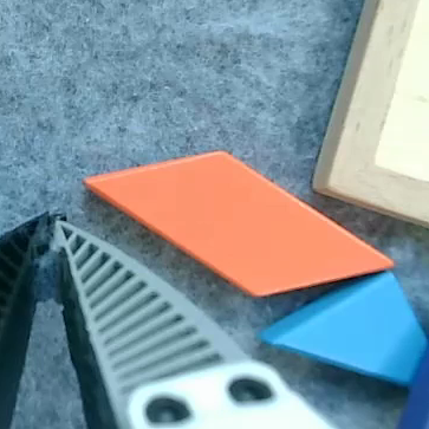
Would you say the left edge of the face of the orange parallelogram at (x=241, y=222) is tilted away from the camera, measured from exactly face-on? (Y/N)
N

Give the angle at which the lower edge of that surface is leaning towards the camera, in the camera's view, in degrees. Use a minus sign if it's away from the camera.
-3

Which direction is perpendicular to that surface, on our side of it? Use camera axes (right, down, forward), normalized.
[0.25, 0.04, -0.97]

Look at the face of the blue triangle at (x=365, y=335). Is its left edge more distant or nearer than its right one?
nearer

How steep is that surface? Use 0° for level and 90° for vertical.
5°

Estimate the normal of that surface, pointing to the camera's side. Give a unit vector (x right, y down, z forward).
[0.26, -0.05, -0.96]

